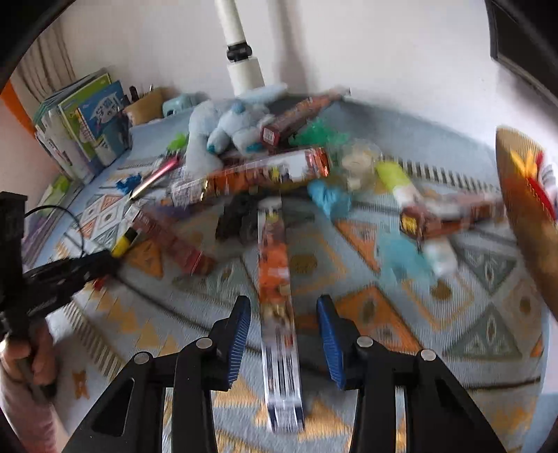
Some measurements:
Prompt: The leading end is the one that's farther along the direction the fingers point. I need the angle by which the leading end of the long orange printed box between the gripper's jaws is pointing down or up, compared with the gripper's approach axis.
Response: Up by 36°

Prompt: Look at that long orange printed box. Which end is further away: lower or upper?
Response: The upper end

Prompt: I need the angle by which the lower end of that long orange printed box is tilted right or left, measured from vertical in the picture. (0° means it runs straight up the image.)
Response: Right by 4°

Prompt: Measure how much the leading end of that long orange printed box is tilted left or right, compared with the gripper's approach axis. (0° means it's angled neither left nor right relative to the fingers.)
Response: Left by 5°

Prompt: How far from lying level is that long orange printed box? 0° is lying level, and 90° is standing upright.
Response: 3°

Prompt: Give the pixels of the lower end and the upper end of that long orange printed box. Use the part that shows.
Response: (x=286, y=433) and (x=269, y=197)

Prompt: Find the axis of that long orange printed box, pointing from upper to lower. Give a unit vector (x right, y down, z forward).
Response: x=0.06, y=0.72, z=-0.69

